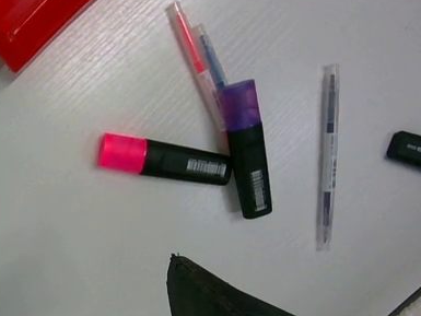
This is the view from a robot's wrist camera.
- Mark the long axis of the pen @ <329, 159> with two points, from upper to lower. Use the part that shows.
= <332, 64> and <325, 250>
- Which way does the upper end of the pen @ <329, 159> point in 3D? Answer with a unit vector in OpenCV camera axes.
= (-0.03, -1.00, -0.09)
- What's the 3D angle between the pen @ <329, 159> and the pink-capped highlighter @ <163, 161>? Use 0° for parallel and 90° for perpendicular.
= 76°
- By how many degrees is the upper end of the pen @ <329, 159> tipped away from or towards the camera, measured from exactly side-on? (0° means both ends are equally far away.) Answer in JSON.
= {"direction": "towards", "degrees": 6}
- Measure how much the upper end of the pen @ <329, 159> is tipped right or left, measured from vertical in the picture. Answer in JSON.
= {"direction": "right", "degrees": 2}
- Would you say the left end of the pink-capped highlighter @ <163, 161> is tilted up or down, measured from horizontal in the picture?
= Up
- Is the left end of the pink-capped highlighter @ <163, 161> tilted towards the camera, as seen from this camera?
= Yes
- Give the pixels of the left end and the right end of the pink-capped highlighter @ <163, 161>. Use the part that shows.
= <99, 150> and <231, 172>
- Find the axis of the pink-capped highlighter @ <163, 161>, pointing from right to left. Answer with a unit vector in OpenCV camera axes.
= (-0.87, -0.17, -0.45)
